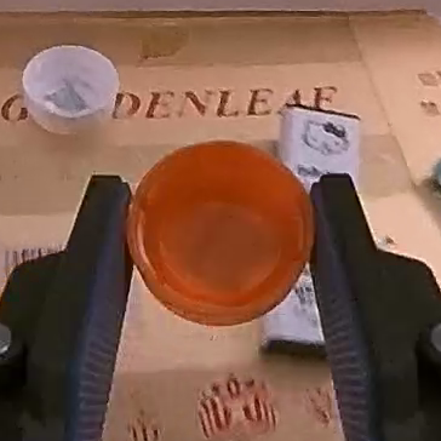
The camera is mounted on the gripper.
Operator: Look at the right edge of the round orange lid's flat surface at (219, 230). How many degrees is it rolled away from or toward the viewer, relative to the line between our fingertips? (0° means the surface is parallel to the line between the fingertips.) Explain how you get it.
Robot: Normal (right, down, forward): [0.14, -0.09, -0.99]
Line between the fingertips: [1.00, 0.00, 0.01]
Result: away from the viewer by 8 degrees
